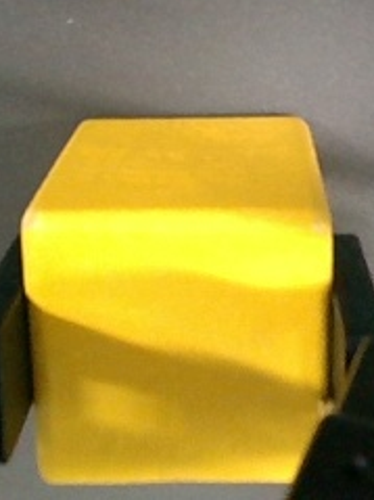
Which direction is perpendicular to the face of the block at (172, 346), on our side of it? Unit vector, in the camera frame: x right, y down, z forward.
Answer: x=-0.05, y=0.43, z=-0.90
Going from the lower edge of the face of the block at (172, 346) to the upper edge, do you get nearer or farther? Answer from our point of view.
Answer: Nearer.
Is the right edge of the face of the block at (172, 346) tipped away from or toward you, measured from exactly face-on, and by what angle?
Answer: 4 degrees toward.
